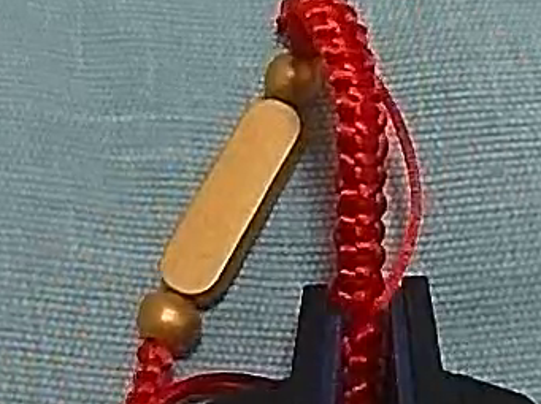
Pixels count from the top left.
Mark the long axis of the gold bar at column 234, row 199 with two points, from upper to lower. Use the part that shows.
column 288, row 104 and column 180, row 294
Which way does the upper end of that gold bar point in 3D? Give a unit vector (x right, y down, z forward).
(0.46, -0.83, 0.30)
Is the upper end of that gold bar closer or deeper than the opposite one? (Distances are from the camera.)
Deeper.
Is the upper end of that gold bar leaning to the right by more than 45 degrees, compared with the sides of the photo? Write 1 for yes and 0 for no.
0
